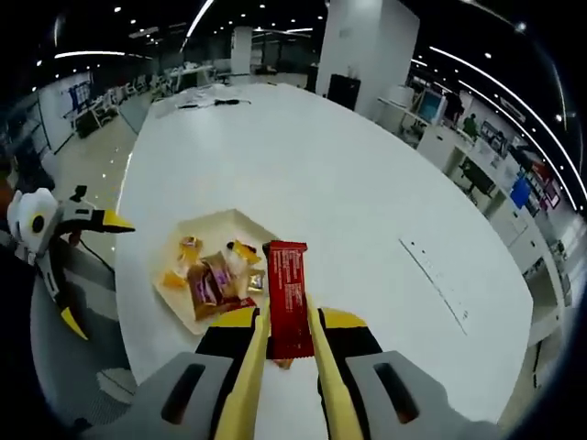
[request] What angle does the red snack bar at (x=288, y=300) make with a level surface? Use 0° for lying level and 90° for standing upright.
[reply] 4 degrees
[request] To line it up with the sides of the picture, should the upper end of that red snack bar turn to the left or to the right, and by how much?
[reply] Turn it right by 4 degrees
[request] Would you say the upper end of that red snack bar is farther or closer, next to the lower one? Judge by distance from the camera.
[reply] Farther
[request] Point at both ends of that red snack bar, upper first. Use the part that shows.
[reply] (x=284, y=239) and (x=292, y=359)
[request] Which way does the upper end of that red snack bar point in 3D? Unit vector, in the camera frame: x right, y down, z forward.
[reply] [-0.08, -0.81, 0.58]
